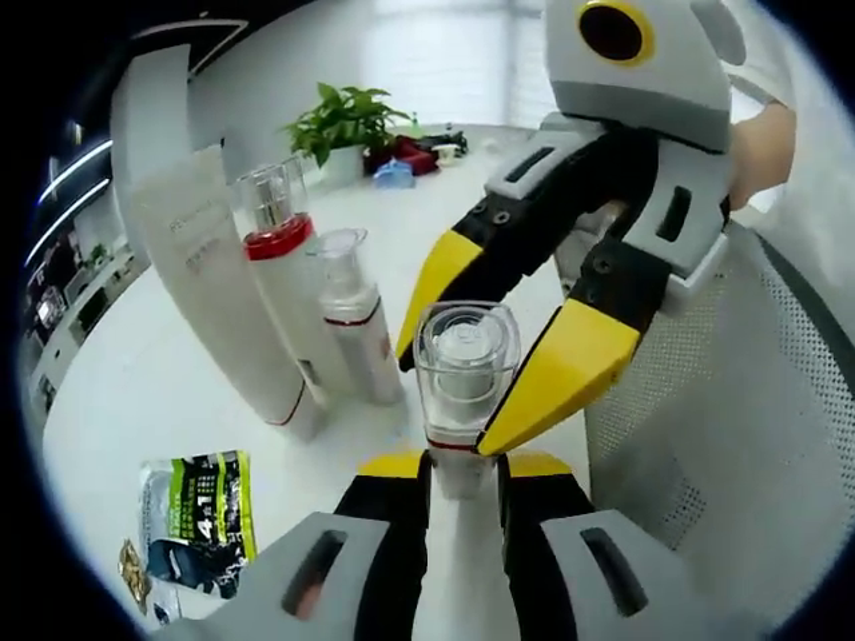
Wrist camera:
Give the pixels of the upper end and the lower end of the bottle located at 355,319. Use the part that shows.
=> 332,231 and 385,406
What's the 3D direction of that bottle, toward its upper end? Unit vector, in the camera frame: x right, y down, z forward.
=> x=-0.12, y=-0.82, z=-0.57
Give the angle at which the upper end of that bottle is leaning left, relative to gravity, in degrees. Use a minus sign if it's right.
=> 1
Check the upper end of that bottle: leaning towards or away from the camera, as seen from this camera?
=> towards
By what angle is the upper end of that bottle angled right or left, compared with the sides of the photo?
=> 17° left
